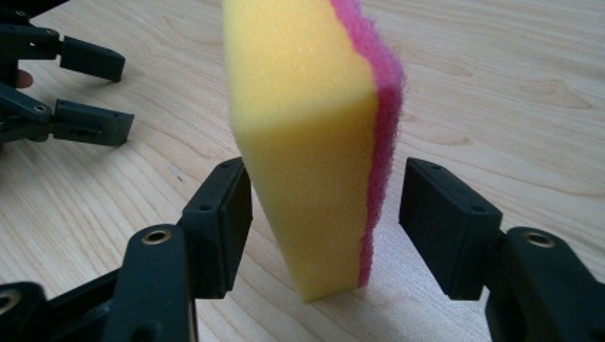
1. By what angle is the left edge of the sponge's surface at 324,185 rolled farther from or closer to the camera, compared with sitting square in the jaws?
7° closer to the camera
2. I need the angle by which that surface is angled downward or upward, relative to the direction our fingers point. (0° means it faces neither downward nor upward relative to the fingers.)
35° downward
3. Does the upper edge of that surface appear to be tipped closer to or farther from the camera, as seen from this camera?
closer to the camera
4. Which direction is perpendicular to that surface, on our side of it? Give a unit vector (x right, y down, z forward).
(0.13, 0.79, -0.60)
